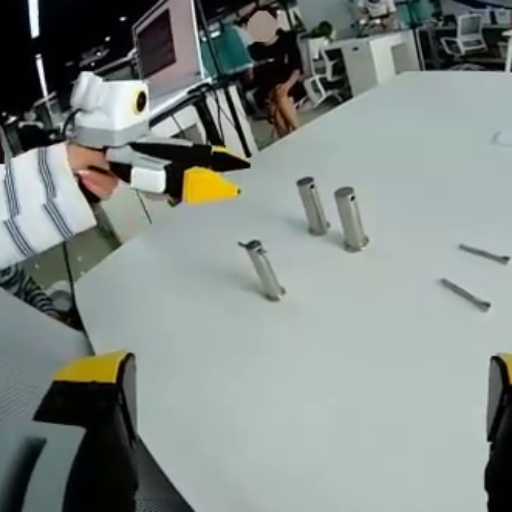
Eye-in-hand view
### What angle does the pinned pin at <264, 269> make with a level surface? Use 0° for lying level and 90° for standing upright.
88°.

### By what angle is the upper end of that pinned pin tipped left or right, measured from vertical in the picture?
23° left.

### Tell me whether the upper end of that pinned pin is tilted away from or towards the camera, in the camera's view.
Towards the camera.

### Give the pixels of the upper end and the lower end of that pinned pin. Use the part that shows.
<250, 238> and <277, 300>

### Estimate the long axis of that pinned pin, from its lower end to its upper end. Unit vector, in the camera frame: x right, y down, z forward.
(-0.32, -0.75, -0.58)

